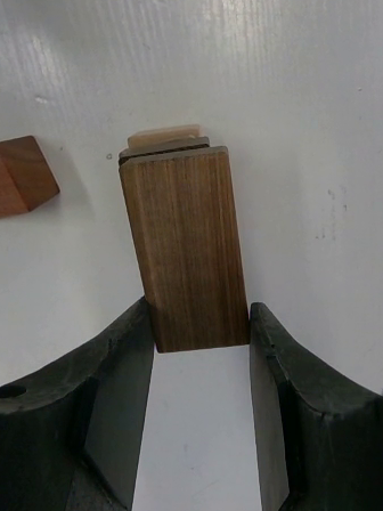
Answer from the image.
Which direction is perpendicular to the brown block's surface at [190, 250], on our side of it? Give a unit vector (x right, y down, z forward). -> [-0.03, 0.34, -0.94]
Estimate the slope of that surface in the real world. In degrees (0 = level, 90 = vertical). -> 0 degrees
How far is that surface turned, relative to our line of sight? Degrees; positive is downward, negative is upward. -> 19
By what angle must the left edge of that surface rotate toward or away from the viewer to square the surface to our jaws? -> turn it 2 degrees away from the viewer
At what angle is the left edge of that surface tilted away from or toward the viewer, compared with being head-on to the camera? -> 2 degrees away
